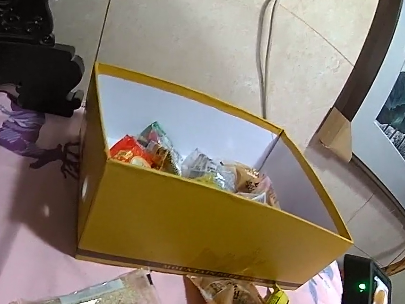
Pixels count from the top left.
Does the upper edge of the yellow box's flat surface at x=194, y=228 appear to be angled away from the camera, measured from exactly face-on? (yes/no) No.
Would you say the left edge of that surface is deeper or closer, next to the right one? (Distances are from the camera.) Closer.
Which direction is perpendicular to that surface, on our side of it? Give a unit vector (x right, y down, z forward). [0.25, 0.58, -0.77]
